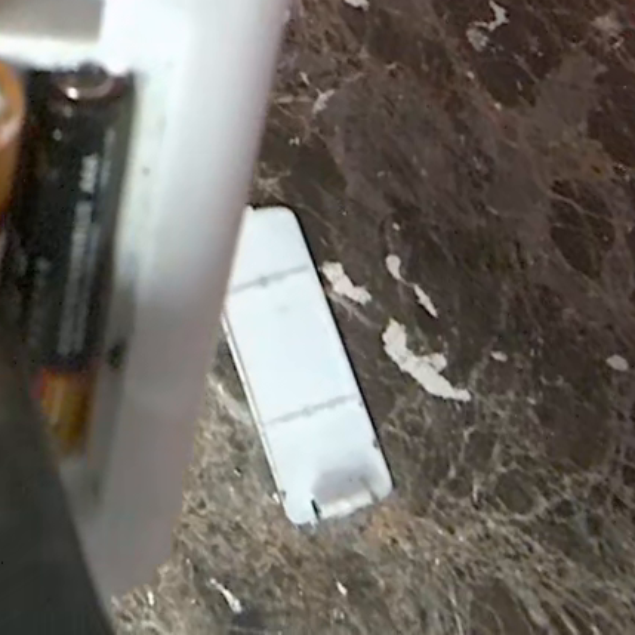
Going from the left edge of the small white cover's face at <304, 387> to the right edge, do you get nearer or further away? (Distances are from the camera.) Further away.
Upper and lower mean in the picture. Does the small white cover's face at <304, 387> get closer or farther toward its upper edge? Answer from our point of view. Closer.
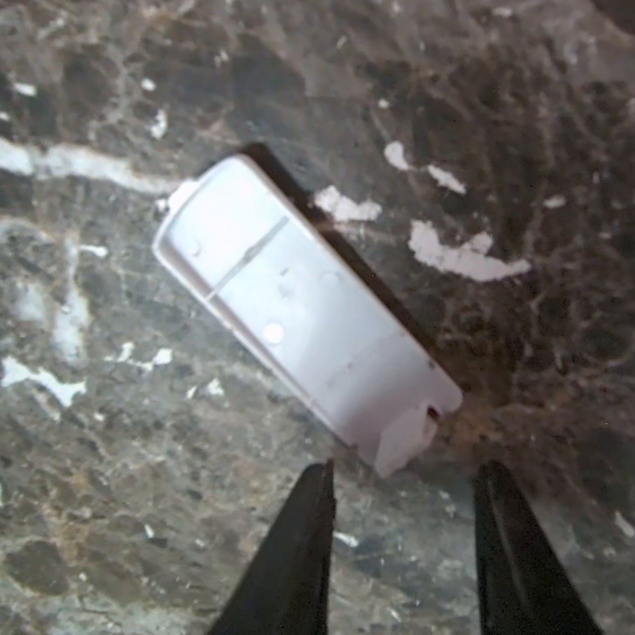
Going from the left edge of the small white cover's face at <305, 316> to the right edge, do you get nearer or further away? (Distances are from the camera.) Nearer.
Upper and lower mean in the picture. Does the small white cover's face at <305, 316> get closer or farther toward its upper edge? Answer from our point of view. Closer.
